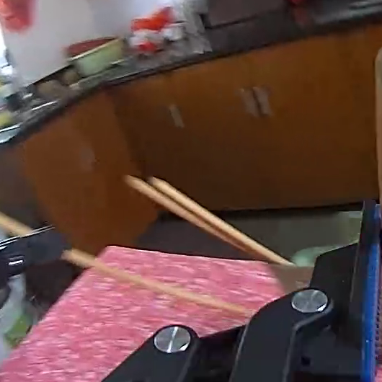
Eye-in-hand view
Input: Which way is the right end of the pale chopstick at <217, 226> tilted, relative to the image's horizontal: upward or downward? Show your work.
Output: Ends: right <288, 269>; left <149, 178>
Result: downward
